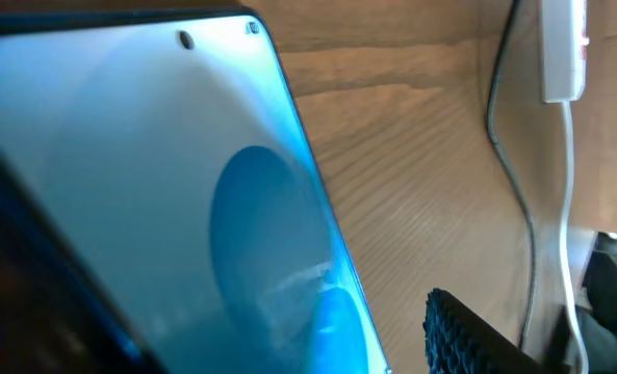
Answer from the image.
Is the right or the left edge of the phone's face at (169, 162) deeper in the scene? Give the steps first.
Normal (right, down, forward): (0.73, -0.03, -0.68)
Result: right

